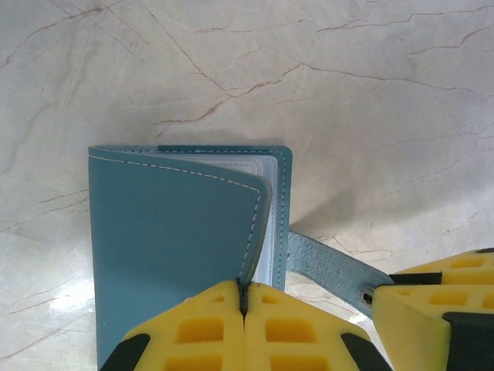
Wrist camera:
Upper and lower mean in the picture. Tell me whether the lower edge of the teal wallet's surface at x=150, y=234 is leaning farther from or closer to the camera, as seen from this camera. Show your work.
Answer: Normal (right, down, forward): (-0.23, 0.18, -0.96)
Result: Farther.
